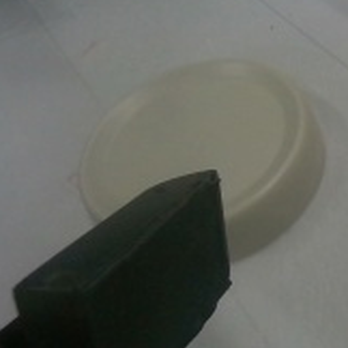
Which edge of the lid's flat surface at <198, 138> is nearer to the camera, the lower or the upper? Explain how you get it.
Normal (right, down, forward): [-0.43, -0.53, -0.73]
Result: lower
